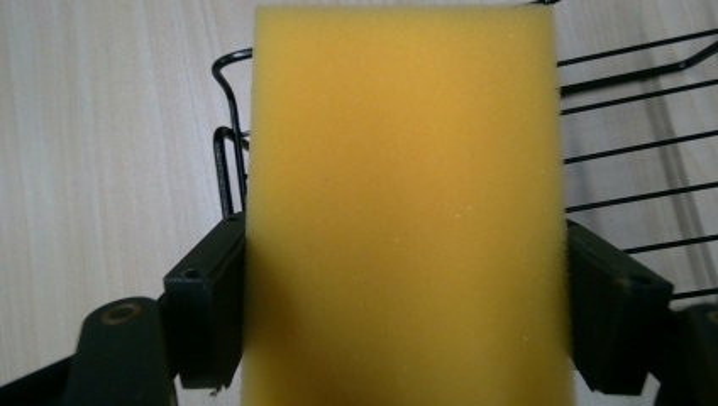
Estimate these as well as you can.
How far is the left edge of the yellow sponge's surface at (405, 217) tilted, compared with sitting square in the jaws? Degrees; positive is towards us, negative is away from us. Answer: -1
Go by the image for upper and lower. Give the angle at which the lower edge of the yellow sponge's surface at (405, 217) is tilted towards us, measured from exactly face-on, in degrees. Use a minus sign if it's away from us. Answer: 1
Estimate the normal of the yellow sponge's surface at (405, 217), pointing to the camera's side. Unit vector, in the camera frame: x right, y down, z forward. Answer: (-0.02, -0.05, -1.00)
